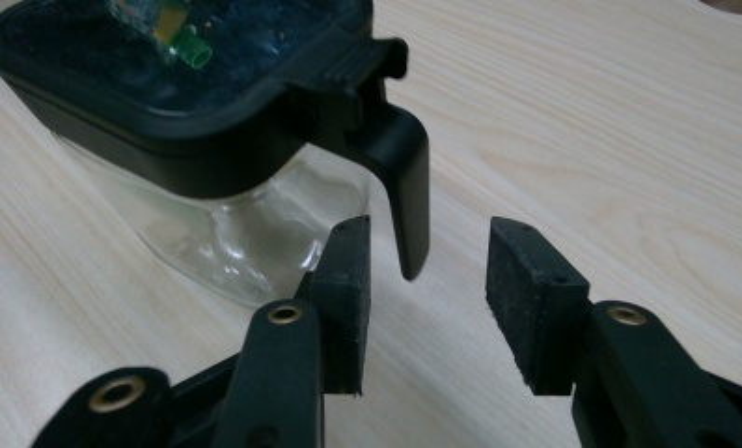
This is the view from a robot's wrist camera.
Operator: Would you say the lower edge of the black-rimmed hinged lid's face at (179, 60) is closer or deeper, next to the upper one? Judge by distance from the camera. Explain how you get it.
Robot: Normal (right, down, forward): (0.00, -0.54, -0.84)
Result: closer
